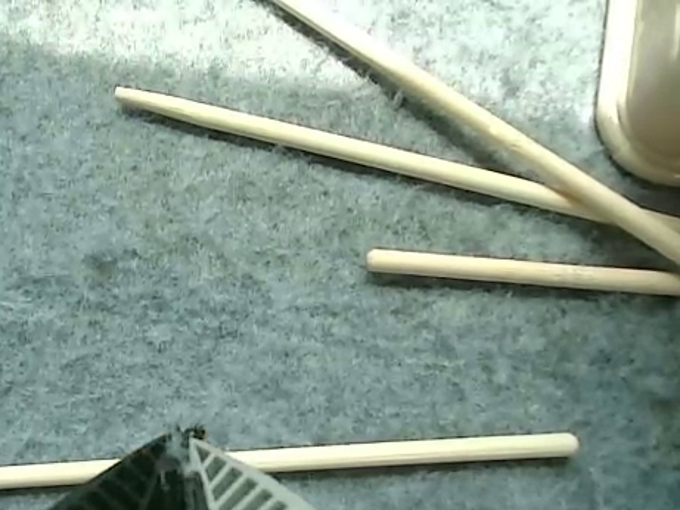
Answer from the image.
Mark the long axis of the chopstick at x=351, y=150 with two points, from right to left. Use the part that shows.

x=610, y=212 and x=115, y=92

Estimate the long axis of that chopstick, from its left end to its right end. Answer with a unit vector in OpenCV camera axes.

(0.96, 0.27, 0.02)

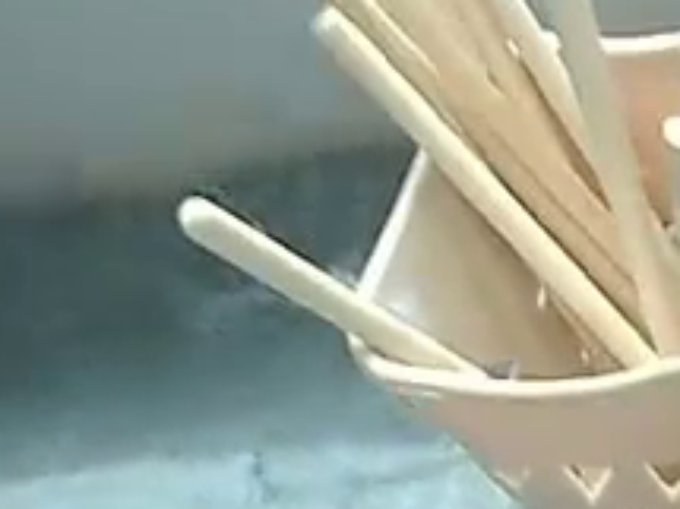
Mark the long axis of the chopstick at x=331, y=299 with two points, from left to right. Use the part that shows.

x=178, y=209 and x=472, y=381

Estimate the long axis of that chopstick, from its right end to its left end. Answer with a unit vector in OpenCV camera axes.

(-0.80, -0.50, -0.32)

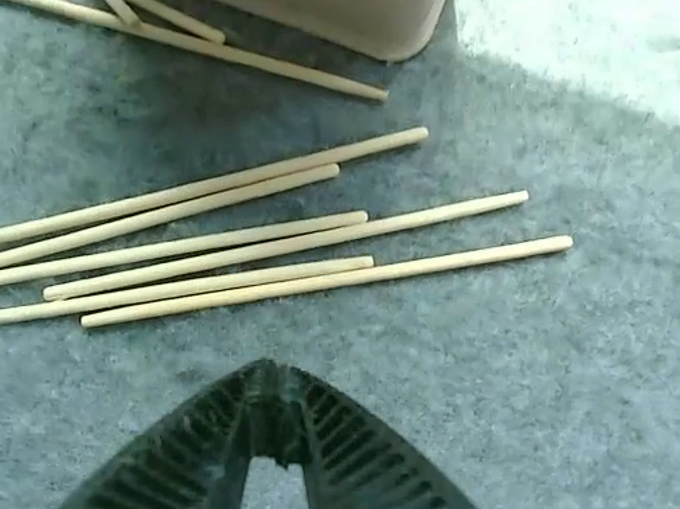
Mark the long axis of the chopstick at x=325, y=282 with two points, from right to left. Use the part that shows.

x=572, y=243 and x=81, y=322

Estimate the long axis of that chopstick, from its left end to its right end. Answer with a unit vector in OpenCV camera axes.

(0.98, -0.16, 0.07)

